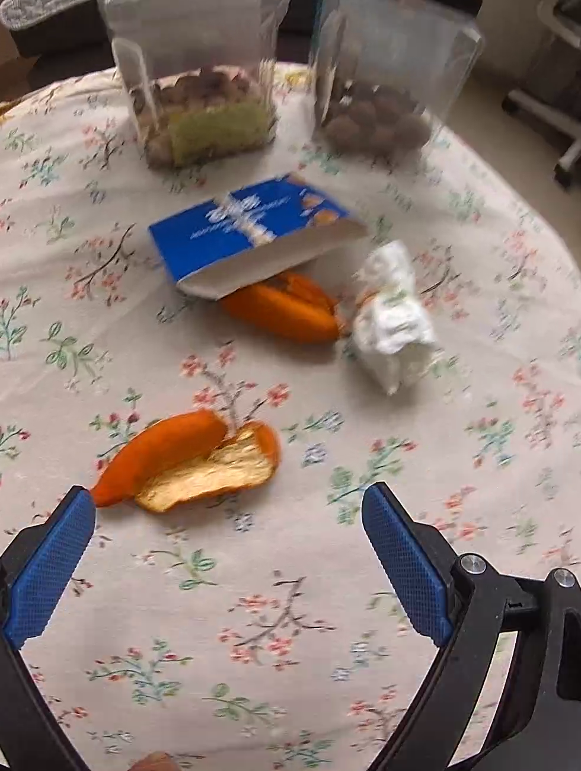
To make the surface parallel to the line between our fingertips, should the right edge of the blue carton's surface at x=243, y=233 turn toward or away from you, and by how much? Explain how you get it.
Normal (right, down, forward): x=-0.05, y=-0.47, z=-0.88
Line between the fingertips: x=0.98, y=0.01, z=0.18
Result: Turn it away from me by 12°.
